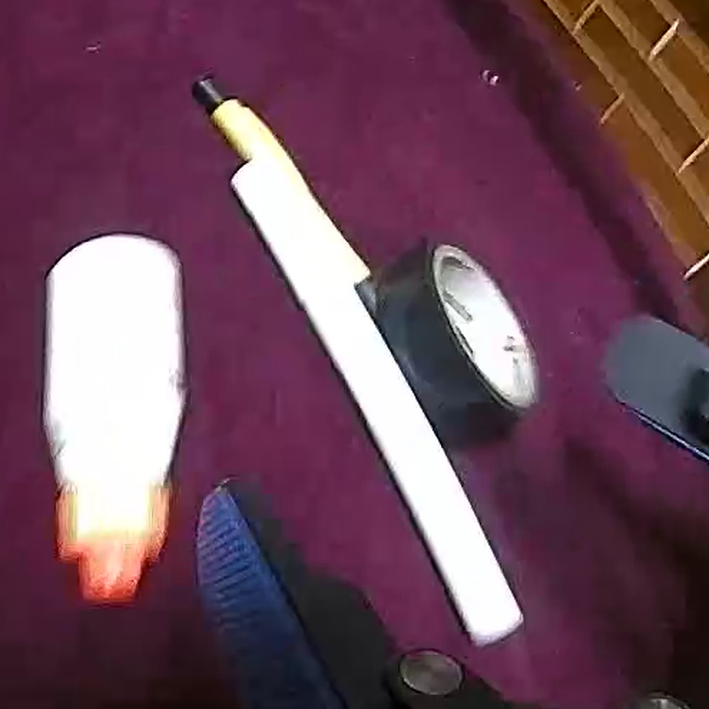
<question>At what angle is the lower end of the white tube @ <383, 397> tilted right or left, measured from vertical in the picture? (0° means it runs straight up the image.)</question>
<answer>27° right.</answer>
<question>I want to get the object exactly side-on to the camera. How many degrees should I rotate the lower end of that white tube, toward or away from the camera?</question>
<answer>Turn it 7° away from the camera.</answer>
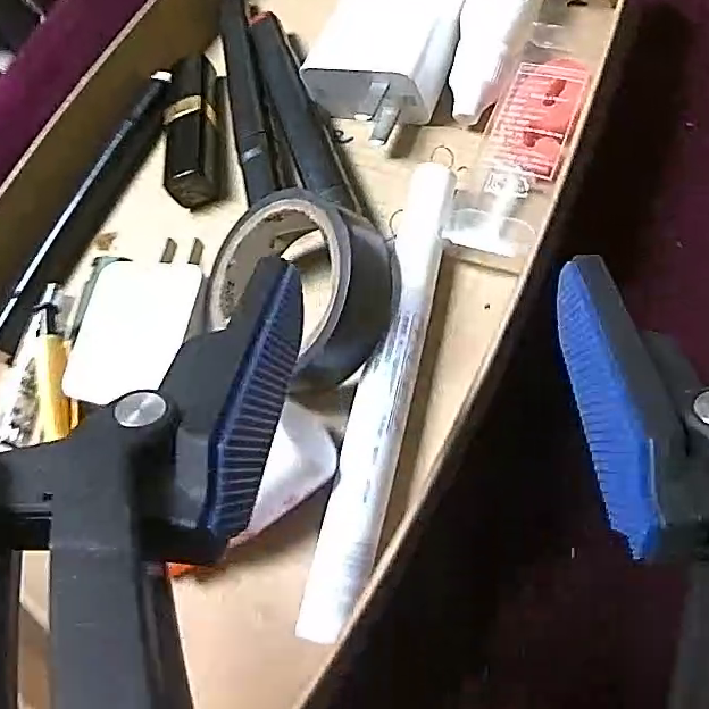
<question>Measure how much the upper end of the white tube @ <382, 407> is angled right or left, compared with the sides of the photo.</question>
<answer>14° right.</answer>
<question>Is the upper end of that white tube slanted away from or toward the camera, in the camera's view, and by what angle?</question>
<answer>15° away.</answer>
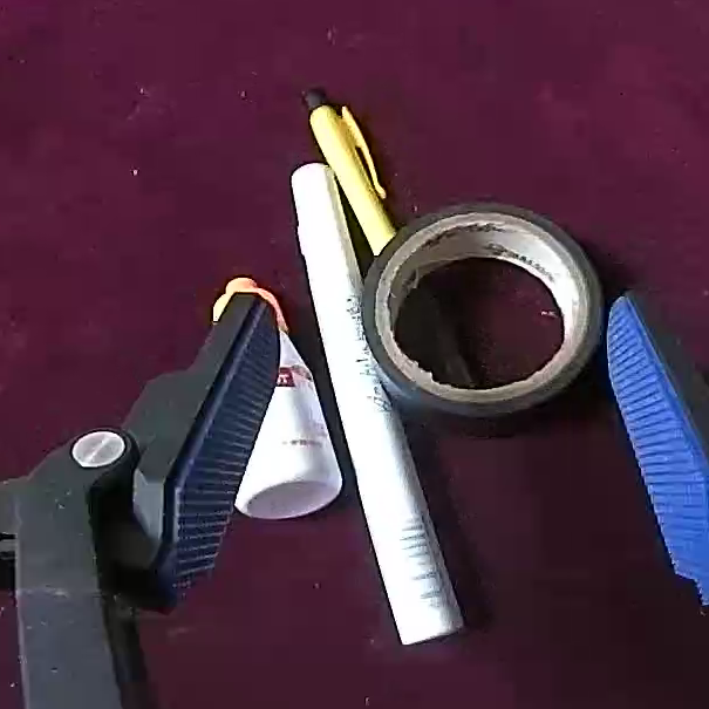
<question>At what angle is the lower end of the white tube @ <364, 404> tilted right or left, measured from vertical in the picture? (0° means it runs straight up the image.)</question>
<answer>15° right.</answer>
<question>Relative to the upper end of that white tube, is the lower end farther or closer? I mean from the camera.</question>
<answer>Closer.</answer>
